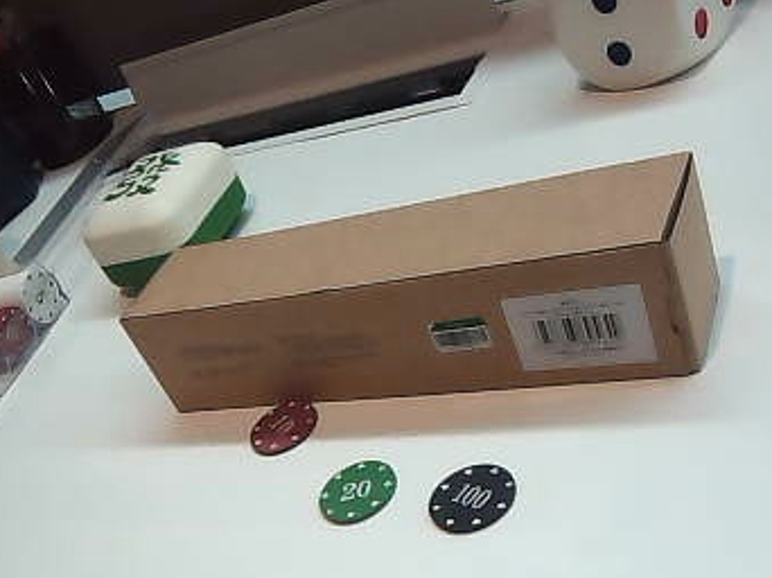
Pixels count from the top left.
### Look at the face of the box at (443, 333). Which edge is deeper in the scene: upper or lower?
The lower edge

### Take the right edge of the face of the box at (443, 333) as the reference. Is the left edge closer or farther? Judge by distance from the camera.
Farther

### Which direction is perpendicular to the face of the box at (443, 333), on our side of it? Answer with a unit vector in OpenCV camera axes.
(-0.35, 0.57, -0.74)

